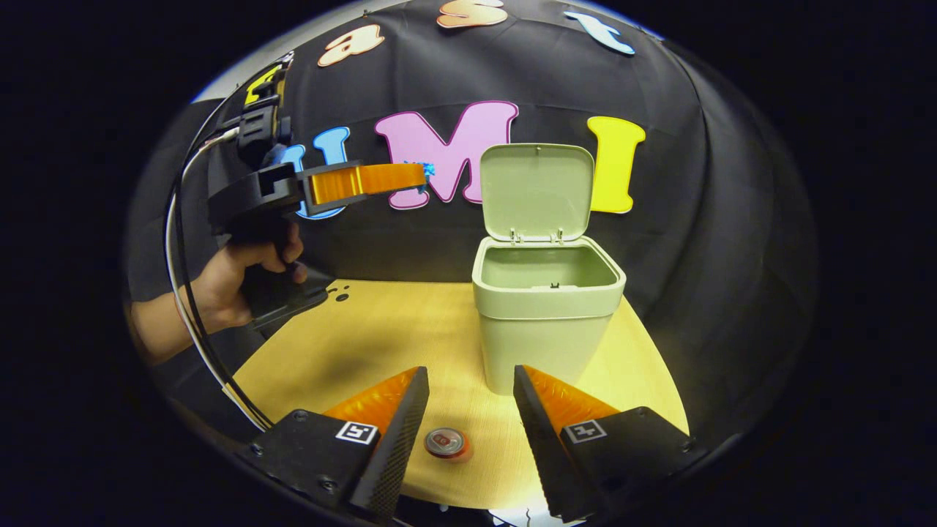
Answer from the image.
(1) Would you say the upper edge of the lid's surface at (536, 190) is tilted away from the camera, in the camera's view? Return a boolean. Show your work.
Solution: Normal (right, down, forward): (-0.17, 0.55, -0.82)
Result: false
